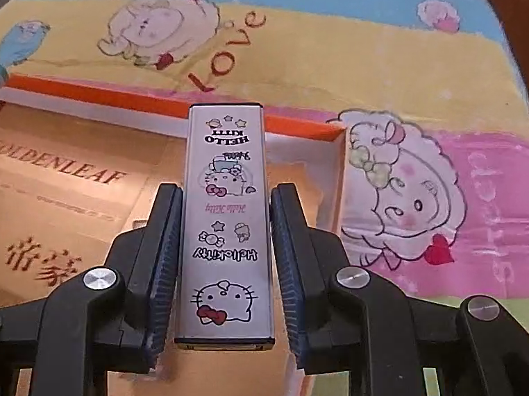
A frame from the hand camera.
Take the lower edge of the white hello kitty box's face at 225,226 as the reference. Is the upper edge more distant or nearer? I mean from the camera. More distant.
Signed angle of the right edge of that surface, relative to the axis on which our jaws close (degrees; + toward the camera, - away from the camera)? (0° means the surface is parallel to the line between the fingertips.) 1
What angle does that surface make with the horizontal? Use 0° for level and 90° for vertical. 5 deg.
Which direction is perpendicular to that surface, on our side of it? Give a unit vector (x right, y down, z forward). (0.05, -0.49, -0.87)
